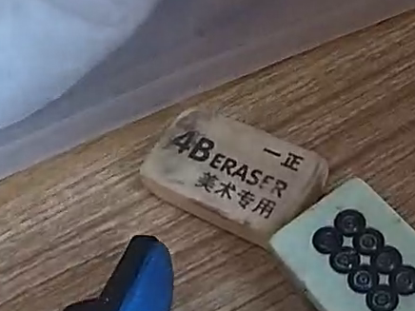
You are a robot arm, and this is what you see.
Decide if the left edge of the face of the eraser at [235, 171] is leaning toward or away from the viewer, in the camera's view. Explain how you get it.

Normal (right, down, forward): (-0.24, -0.54, -0.81)
Result: Away

